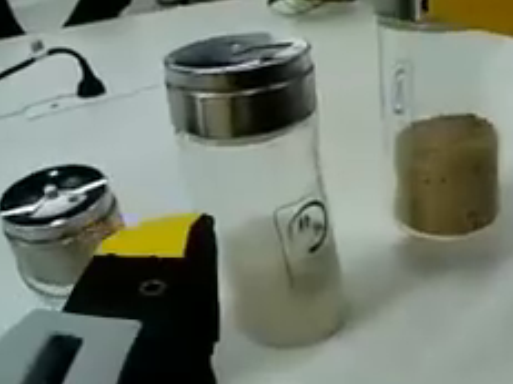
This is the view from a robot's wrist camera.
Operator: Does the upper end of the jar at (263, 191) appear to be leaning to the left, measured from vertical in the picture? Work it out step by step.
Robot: Ends: upper (235, 34); lower (307, 343)
Result: Yes
